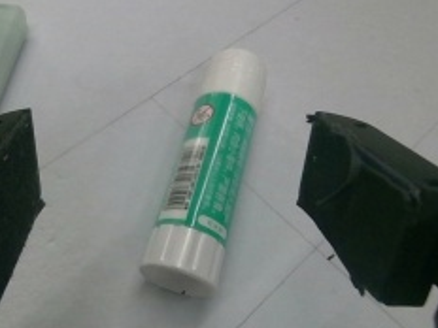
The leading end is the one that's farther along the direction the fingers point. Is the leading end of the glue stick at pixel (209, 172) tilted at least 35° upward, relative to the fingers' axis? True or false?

true

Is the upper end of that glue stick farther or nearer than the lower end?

farther

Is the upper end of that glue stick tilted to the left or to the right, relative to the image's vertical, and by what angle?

16° right

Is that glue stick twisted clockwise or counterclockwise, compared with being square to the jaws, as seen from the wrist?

CW

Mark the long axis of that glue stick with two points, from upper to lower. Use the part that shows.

(243, 50) and (175, 292)

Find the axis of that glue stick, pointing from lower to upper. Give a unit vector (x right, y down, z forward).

[0.22, -0.82, 0.53]

